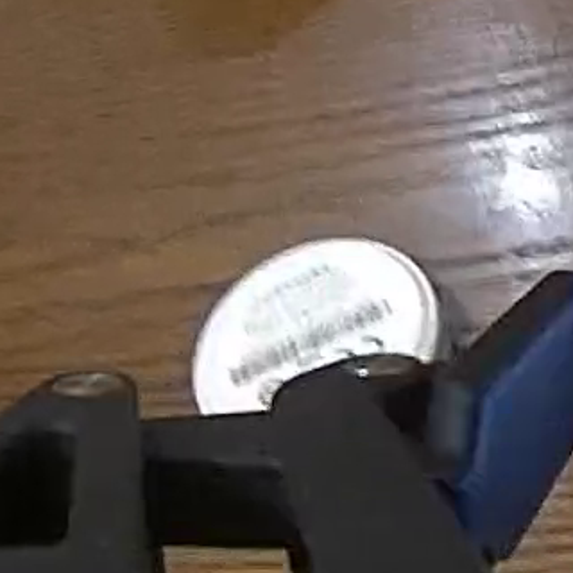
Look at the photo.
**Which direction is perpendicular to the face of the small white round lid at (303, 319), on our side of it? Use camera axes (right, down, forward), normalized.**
[-0.39, -0.62, -0.68]

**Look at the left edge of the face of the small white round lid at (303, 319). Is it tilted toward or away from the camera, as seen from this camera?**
Away

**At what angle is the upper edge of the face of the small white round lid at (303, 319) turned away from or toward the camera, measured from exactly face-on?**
Away by 41°

